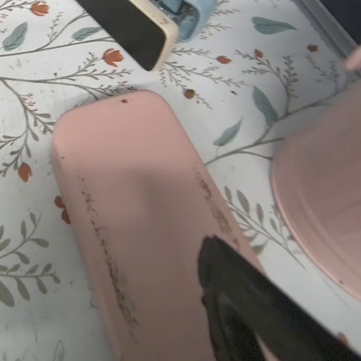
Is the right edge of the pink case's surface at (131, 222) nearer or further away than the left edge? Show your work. Normal (right, down, forward): (0.27, -0.35, -0.90)
Result: further away
